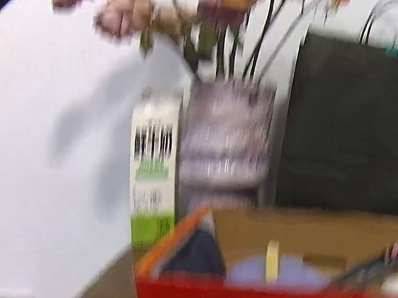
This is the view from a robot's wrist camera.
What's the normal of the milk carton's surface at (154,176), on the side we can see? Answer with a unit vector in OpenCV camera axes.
[-0.06, 0.05, -1.00]
